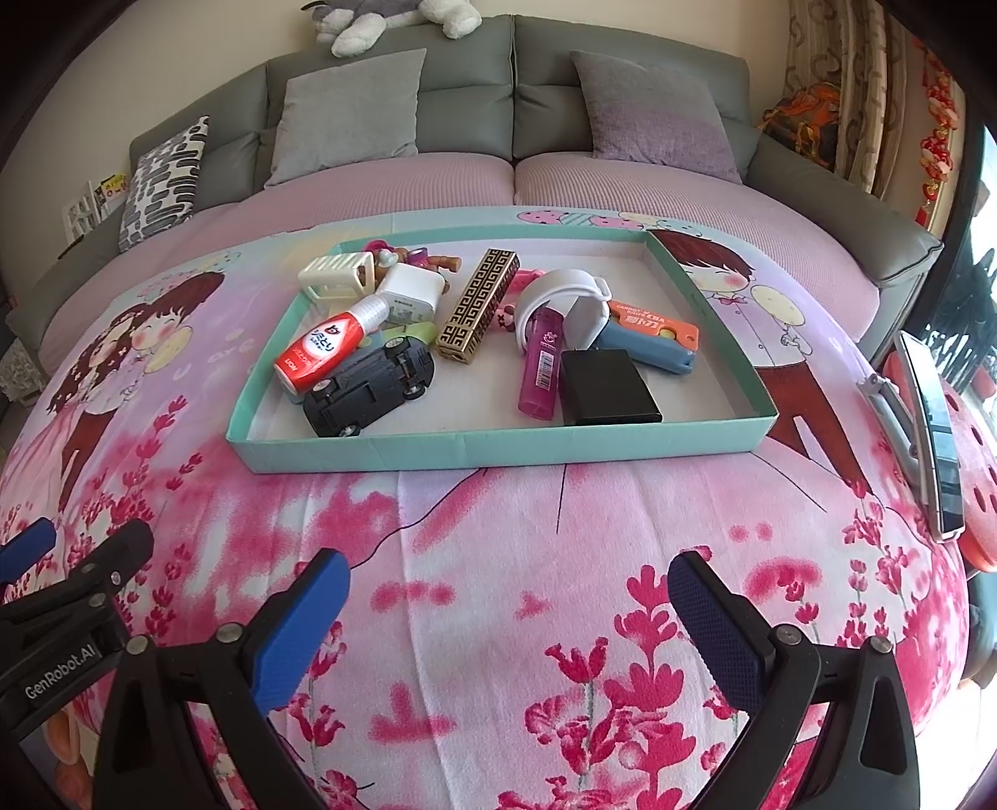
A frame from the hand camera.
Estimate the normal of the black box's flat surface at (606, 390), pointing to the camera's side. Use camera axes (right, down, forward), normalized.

x=-0.02, y=-0.72, z=-0.70

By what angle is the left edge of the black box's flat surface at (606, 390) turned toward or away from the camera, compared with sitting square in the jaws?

0°.

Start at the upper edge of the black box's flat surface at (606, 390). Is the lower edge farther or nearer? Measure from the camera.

Nearer.

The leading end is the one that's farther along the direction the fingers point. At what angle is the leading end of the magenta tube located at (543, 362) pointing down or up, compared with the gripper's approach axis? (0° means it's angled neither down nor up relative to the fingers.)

44° up.

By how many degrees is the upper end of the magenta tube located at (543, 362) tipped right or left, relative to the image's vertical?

8° right.

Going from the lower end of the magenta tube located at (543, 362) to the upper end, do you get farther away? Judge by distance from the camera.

Yes.

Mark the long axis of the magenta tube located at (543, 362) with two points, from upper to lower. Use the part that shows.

(550, 307) and (535, 418)

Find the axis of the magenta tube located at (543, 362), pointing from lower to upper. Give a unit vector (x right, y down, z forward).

x=0.17, y=-0.80, z=0.58

